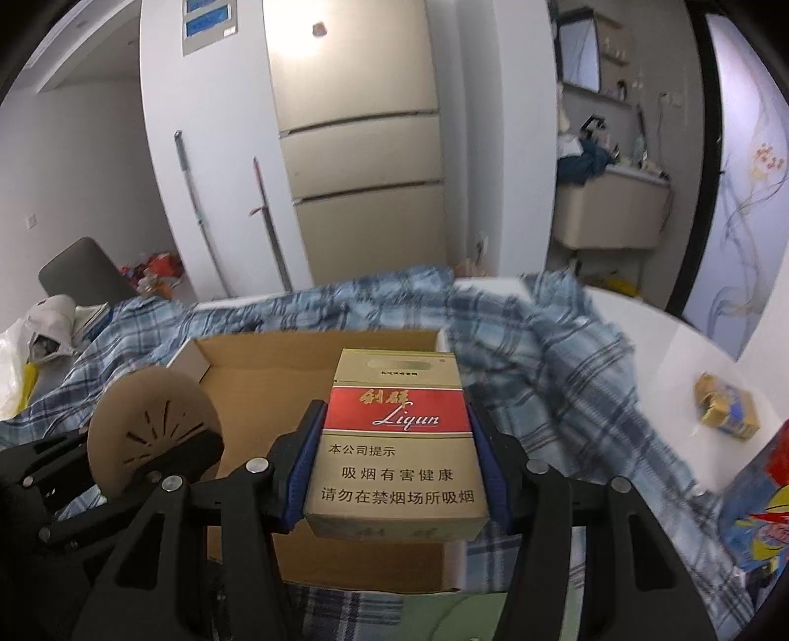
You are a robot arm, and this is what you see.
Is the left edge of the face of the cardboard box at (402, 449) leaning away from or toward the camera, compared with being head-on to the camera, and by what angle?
Toward by 3 deg
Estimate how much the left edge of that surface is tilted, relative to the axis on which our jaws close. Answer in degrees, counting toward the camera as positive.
1
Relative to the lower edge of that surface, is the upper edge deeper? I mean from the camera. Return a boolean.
True
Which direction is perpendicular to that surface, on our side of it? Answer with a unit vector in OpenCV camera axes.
(0.03, -0.86, -0.51)
